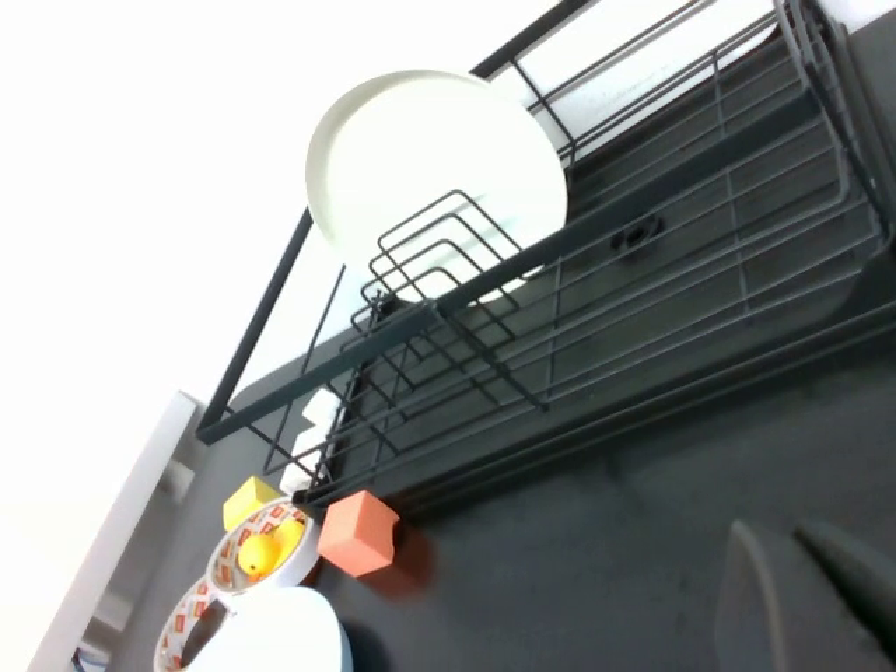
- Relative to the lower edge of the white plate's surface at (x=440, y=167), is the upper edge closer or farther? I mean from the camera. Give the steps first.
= Normal (right, down, forward): x=-0.14, y=0.67, z=-0.73
Result: closer
